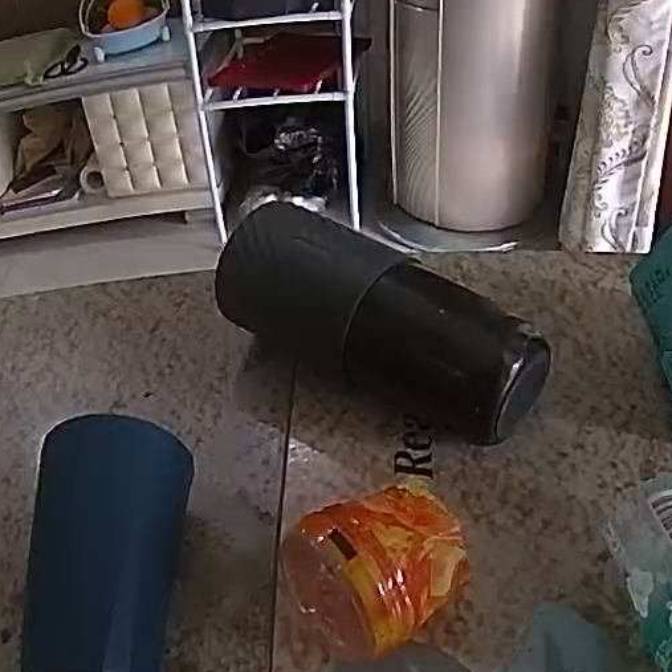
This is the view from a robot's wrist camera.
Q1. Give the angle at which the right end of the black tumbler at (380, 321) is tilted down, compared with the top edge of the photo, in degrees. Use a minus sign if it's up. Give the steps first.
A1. Ends: right (534, 402); left (224, 245)
Result: 27

